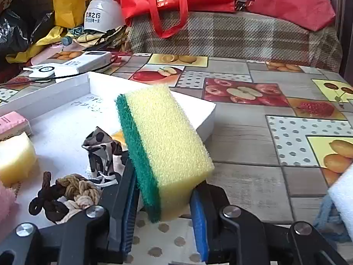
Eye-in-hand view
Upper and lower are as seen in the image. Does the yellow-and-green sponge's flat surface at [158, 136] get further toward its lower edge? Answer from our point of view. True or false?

False.

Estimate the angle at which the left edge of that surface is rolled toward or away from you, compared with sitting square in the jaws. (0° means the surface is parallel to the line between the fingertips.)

0 deg.

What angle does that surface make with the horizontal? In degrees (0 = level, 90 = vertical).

16 deg.

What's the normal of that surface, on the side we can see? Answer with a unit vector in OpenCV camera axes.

[0.06, -0.65, -0.76]

